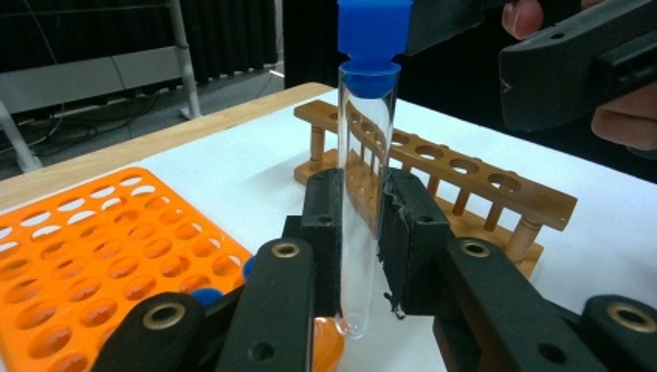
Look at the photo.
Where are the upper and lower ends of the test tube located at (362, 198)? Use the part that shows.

(371, 63) and (352, 337)

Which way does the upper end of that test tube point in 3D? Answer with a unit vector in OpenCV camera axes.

[0.01, -0.86, -0.51]

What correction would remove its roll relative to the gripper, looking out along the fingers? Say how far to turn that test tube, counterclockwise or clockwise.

0°.

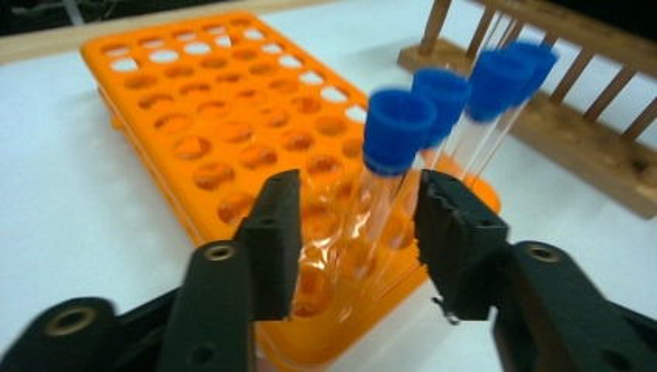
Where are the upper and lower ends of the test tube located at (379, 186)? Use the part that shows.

(407, 91) and (350, 279)

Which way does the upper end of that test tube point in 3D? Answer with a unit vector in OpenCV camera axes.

[0.08, -0.64, -0.77]

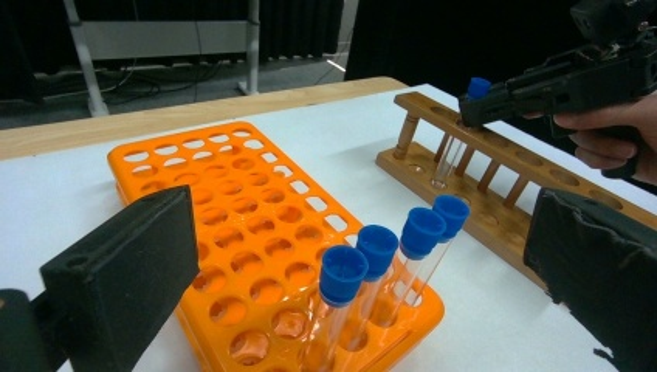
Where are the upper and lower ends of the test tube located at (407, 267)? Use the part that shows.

(430, 209) and (382, 327)

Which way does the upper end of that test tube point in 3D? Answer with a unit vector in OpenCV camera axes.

[0.11, -0.79, -0.61]

